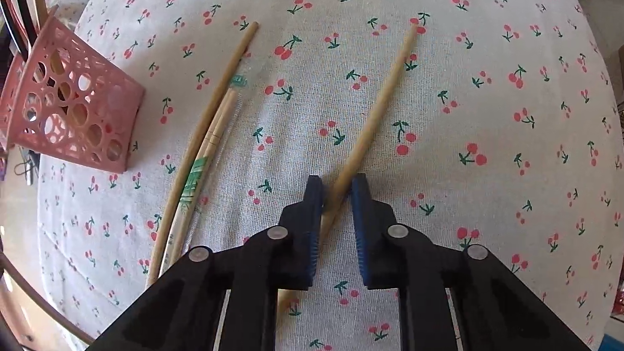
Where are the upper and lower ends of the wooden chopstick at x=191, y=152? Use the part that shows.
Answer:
x=258, y=23 and x=150, y=289
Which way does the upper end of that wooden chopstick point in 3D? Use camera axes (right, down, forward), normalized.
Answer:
(0.37, -0.93, 0.02)
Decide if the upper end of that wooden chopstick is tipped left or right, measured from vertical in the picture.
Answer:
right
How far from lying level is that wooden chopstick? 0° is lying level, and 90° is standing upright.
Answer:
1 degree
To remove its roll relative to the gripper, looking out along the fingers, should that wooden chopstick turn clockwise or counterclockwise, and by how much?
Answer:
turn it counterclockwise by 24 degrees
